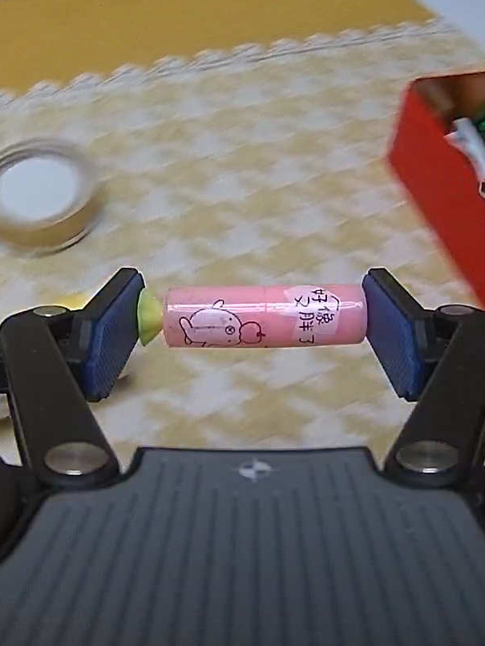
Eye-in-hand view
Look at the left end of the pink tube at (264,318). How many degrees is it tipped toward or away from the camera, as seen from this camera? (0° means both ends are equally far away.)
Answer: 0°.
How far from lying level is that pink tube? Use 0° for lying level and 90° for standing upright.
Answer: 6°.
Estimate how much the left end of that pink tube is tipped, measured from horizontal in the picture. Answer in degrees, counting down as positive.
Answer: 1
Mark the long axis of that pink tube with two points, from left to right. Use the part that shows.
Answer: (162,318) and (366,314)
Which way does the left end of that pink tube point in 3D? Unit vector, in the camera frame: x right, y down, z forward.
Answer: (-1.00, 0.01, 0.03)
